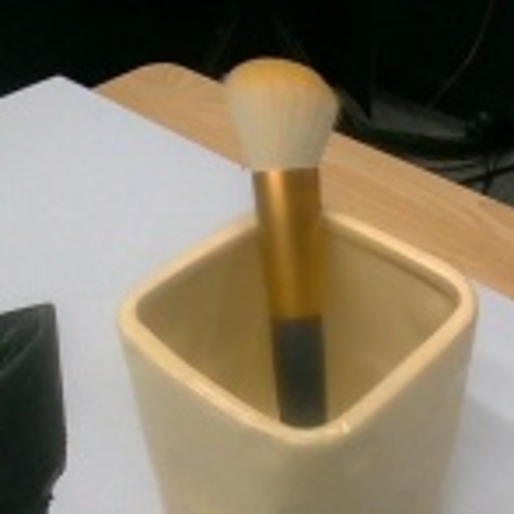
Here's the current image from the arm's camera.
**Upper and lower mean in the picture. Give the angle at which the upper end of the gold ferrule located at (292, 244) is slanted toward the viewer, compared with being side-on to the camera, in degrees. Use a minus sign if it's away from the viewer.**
5

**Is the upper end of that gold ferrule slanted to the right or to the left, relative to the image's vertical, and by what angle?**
To the left by 4°.

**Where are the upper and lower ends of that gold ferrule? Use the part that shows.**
(286, 170) and (297, 317)

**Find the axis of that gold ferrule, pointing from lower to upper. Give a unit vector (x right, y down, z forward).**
[-0.08, -0.99, -0.09]

